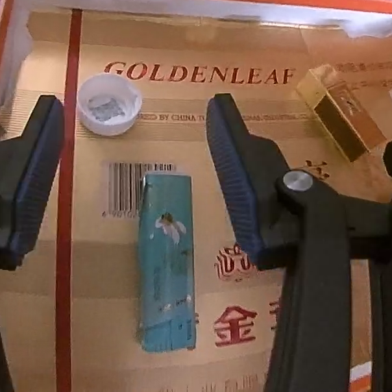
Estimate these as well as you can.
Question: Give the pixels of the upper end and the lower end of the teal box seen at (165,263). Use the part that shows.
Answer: (160,171) and (170,352)

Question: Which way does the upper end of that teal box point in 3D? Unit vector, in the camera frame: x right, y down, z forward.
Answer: x=-0.09, y=-0.99, z=0.14

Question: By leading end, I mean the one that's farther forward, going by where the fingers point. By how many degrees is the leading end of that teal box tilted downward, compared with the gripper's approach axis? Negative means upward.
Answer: -38

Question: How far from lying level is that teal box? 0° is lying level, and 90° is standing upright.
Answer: 7 degrees

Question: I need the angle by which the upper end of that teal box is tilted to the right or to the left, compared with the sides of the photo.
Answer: left by 3 degrees

